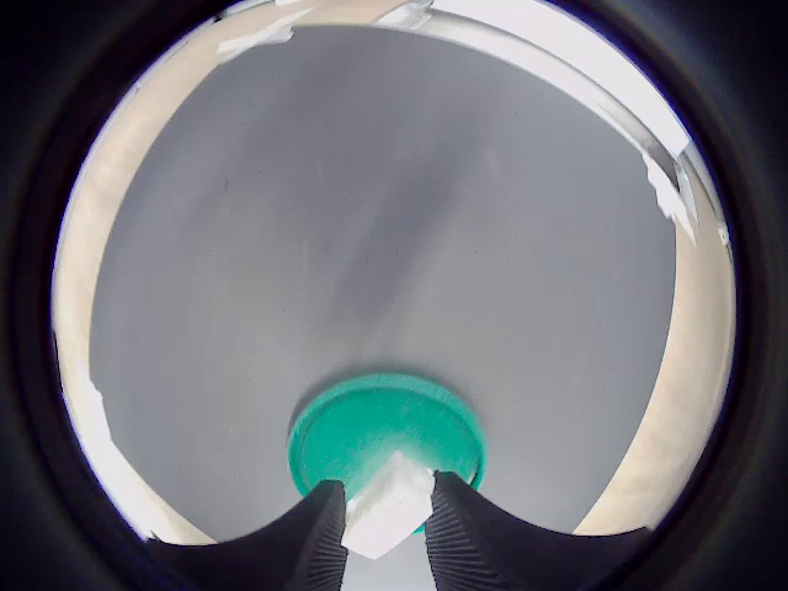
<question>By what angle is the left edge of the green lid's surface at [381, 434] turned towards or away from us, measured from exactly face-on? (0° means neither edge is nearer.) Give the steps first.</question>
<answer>Normal (right, down, forward): x=0.00, y=-0.09, z=-1.00
Result: 2° away</answer>
